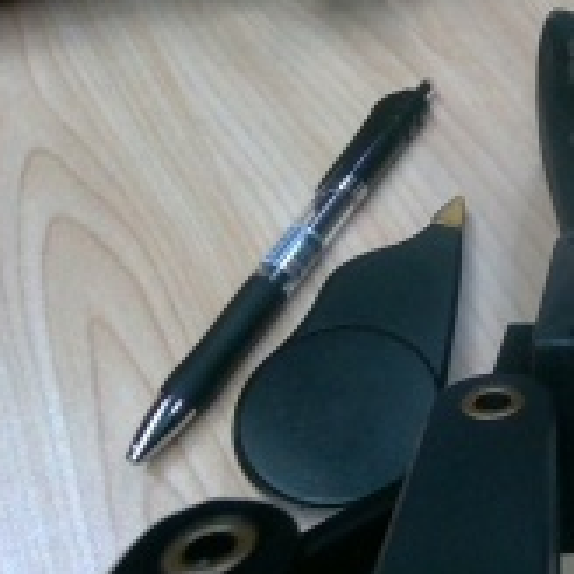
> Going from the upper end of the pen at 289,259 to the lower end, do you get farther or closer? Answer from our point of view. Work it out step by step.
Ends: lower 135,462; upper 425,82
Axis, upper to lower (right, down, forward): (-0.51, 0.75, -0.41)
Result: closer
